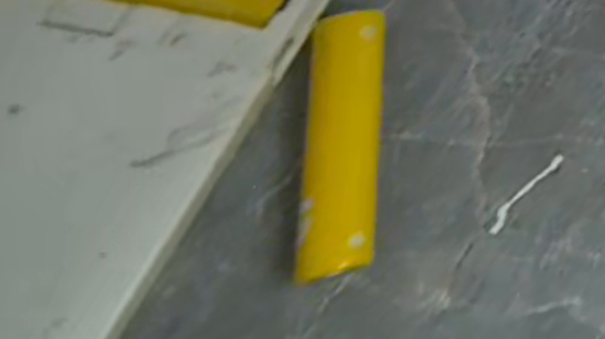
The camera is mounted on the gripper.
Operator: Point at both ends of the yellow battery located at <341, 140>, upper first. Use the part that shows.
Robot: <351, 12> and <331, 276>
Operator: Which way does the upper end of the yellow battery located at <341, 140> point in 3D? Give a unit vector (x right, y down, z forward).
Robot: [-0.07, -0.98, 0.16]
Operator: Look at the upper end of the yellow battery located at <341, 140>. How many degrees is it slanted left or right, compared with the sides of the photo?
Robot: right by 4°
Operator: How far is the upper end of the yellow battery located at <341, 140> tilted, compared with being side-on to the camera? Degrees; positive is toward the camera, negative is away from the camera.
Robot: -10
